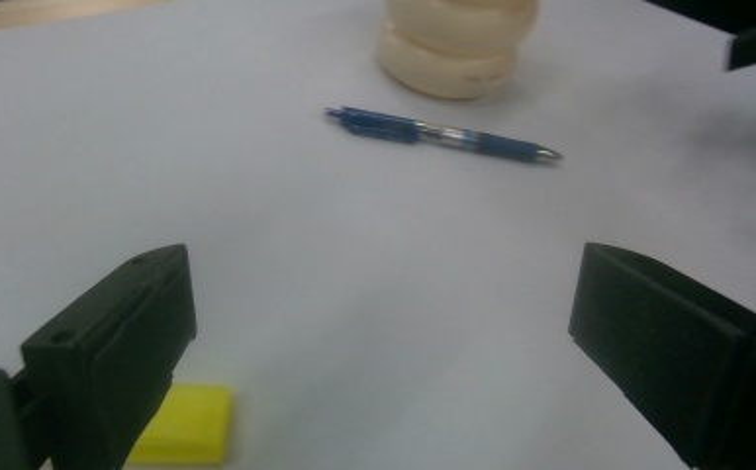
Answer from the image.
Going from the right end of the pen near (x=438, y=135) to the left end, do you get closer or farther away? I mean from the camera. closer
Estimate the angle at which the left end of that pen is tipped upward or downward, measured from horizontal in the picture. 10° up
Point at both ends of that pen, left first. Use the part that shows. (x=325, y=116) and (x=561, y=157)
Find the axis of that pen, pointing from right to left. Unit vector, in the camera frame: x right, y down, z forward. x=-0.98, y=-0.17, z=-0.07
